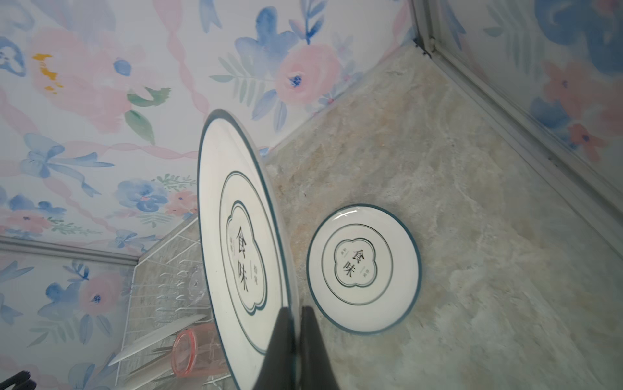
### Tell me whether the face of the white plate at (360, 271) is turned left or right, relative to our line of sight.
Left

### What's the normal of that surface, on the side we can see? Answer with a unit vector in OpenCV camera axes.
(-0.53, -0.35, -0.77)

